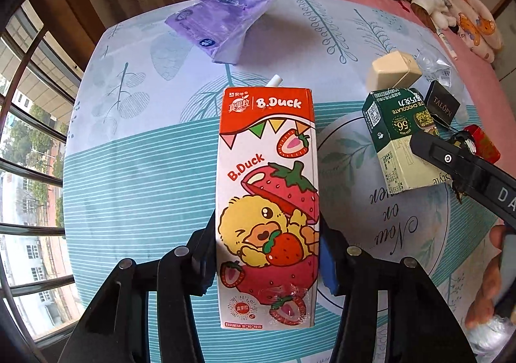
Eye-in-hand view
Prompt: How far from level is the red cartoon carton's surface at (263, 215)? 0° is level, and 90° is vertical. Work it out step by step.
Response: Normal (right, down, forward): (-0.01, -0.16, -0.99)
Up: (0.04, -0.15, -0.99)
Result: 3°

